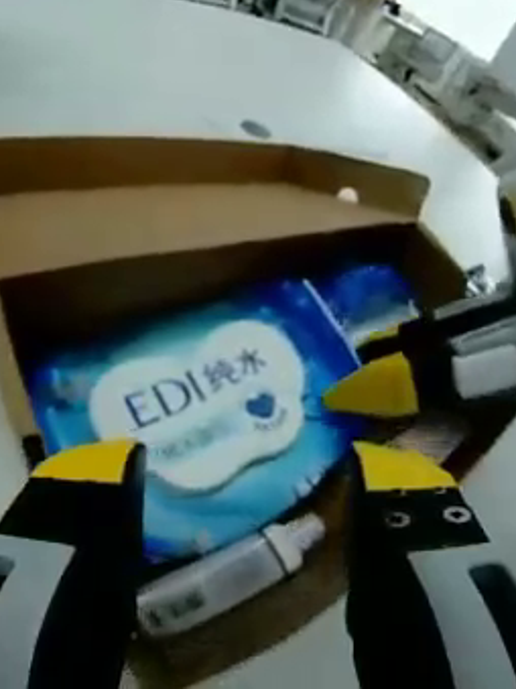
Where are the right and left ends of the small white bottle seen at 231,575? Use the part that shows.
325,524 and 133,615
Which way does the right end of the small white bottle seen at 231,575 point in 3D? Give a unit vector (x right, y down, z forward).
x=0.78, y=-0.19, z=0.60
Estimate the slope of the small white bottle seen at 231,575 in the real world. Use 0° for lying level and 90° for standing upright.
2°
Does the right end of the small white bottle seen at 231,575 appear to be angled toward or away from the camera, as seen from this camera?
away from the camera
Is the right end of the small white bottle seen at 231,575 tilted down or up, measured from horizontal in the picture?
up
